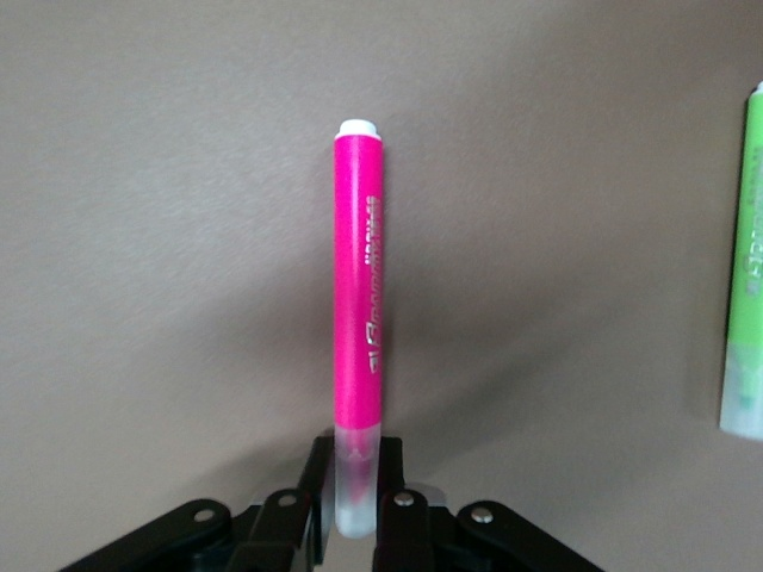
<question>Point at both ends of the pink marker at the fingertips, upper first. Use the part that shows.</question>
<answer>(362, 120) and (357, 536)</answer>
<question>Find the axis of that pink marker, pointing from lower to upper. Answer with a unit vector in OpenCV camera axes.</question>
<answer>[0.02, -0.99, -0.11]</answer>
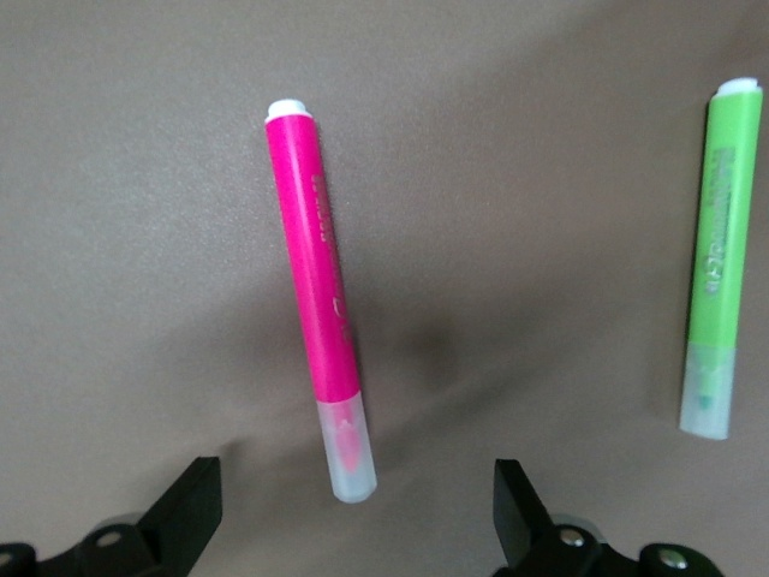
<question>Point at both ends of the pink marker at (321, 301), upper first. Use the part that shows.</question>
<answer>(285, 99) and (358, 502)</answer>
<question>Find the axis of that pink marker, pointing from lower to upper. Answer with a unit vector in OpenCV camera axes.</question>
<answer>[-0.15, -0.98, -0.15]</answer>
